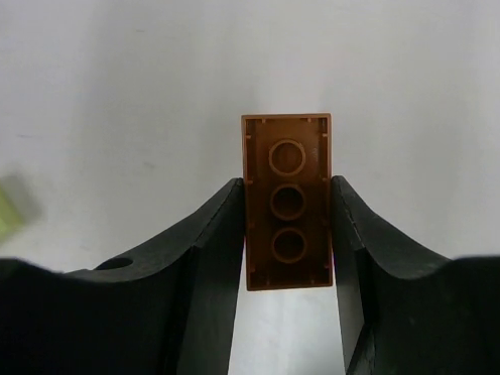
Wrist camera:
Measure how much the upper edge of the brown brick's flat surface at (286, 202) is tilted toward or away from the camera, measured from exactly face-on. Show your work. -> Normal (right, down, forward): (-0.02, 0.07, -1.00)
Result: toward by 6 degrees
